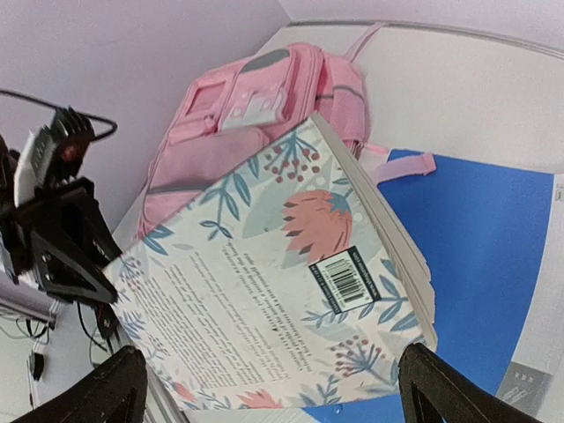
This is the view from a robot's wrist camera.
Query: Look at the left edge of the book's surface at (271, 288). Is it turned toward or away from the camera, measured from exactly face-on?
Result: Away
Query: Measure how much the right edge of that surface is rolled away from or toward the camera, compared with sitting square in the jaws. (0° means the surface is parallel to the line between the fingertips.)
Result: Toward by 22 degrees
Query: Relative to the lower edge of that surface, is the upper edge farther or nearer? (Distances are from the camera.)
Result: Nearer
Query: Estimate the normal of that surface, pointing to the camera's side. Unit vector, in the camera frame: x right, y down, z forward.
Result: [-0.36, 0.24, -0.90]
